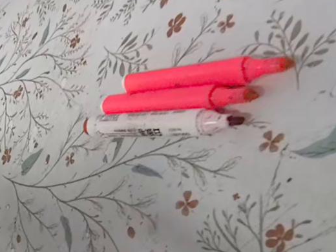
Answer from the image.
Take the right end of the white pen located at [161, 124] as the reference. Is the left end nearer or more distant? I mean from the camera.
more distant
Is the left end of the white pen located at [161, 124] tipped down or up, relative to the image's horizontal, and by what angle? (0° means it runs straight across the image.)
down by 3°
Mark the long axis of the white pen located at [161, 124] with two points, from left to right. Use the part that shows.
[84, 128] and [245, 120]
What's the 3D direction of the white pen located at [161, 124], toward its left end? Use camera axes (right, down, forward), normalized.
[-0.78, 0.02, 0.63]
